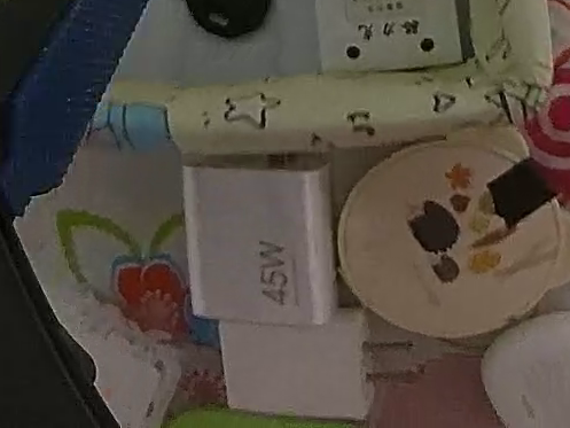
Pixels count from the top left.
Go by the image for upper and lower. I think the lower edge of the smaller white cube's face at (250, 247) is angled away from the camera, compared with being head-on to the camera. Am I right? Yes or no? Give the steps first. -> Normal (right, down, forward): x=-0.27, y=0.19, z=-0.95
Result: yes
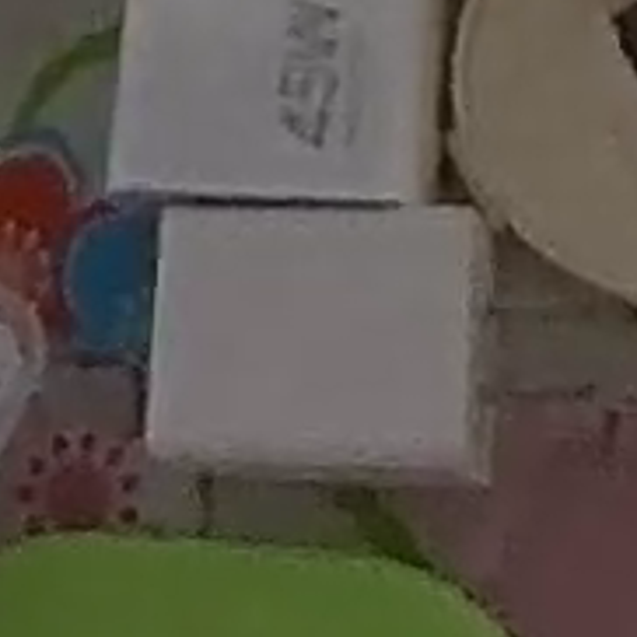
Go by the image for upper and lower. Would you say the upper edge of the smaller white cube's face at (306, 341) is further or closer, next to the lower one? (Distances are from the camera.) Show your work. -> Normal (right, down, forward): x=-0.21, y=-0.21, z=-0.95
Result: further
